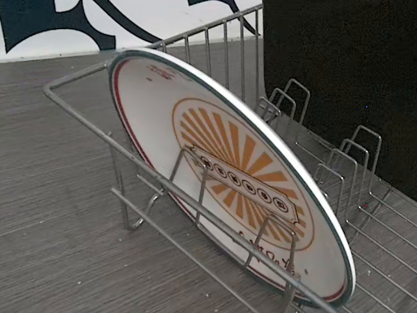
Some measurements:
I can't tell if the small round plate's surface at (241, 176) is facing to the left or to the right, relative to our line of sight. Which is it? Left
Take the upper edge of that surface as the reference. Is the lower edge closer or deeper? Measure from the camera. Deeper
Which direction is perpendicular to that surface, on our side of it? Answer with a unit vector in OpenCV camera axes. (-0.69, 0.62, -0.36)
